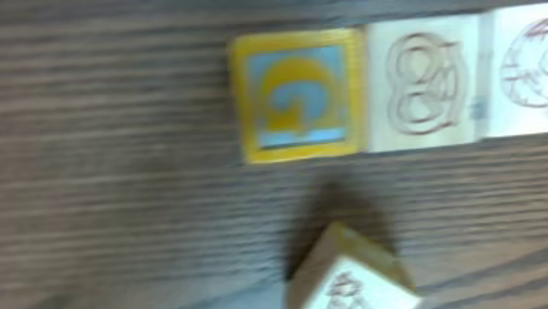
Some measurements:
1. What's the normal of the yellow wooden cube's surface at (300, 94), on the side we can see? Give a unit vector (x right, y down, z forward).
x=-0.02, y=0.18, z=-0.98
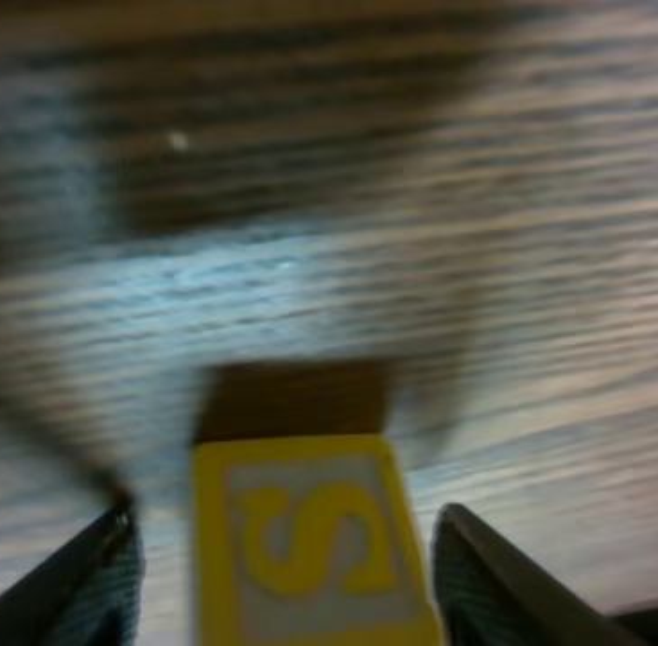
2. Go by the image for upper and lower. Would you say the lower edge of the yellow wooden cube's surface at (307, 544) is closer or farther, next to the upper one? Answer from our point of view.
closer
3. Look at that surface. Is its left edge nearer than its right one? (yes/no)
yes
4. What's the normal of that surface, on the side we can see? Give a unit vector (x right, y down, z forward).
x=0.17, y=-0.52, z=-0.84
